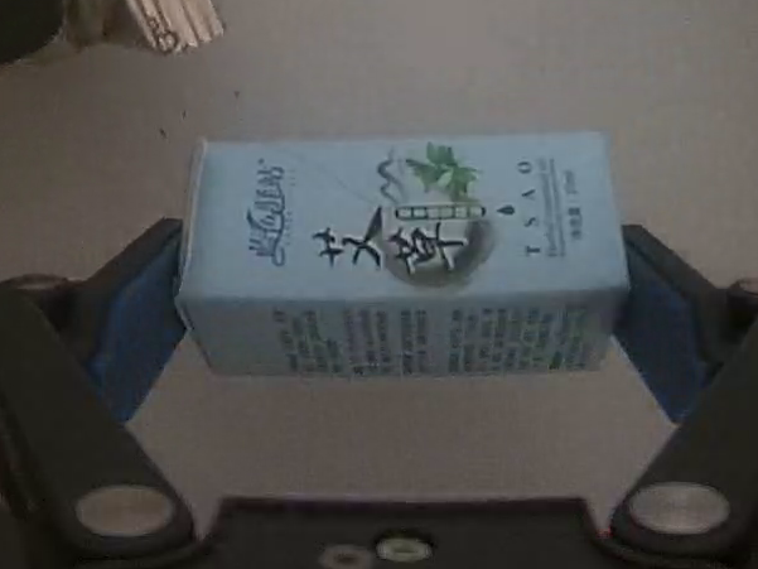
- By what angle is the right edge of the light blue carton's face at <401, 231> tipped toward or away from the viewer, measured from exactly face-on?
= toward the viewer by 2°
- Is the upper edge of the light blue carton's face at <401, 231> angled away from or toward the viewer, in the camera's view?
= away from the viewer
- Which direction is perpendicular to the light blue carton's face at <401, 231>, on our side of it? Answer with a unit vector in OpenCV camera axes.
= (-0.05, -0.41, -0.91)
